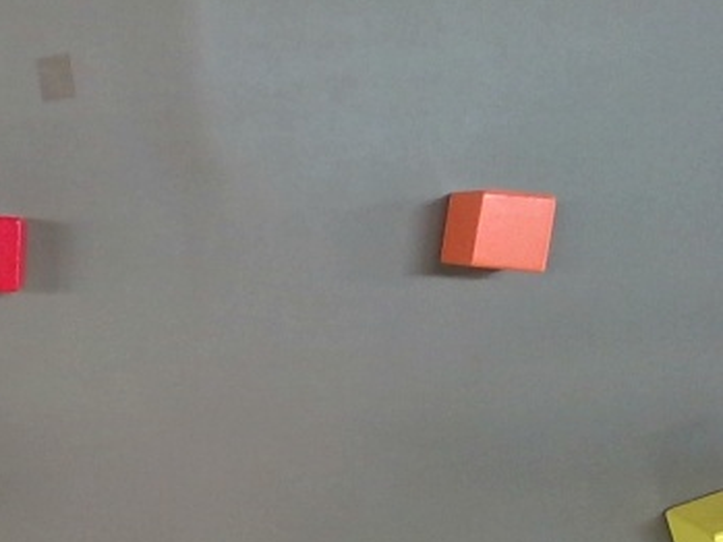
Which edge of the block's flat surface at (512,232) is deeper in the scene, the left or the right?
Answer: the right edge
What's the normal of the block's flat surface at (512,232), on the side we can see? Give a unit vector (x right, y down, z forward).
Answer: [0.37, 0.02, -0.93]
